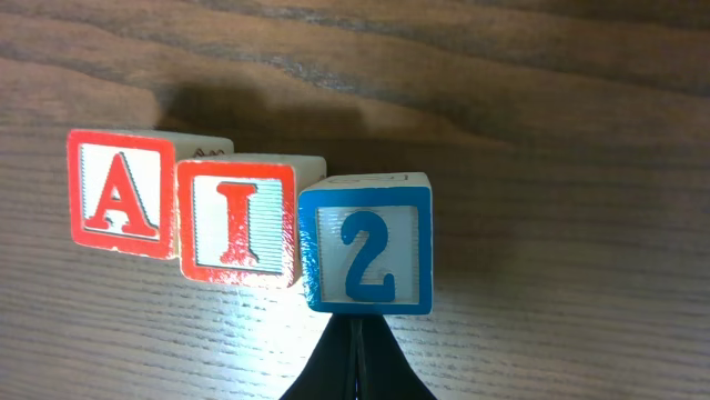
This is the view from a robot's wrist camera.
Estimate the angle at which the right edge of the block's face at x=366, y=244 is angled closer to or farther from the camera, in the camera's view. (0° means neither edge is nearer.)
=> Closer by 6 degrees.
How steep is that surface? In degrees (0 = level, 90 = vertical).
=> 1 degree.
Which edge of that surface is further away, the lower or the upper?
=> Lower.
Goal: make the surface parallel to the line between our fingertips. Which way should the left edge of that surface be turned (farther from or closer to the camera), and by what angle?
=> Turn it closer to the camera by 8 degrees.
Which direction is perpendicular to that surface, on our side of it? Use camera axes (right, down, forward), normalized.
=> [-0.13, 0.17, -0.98]
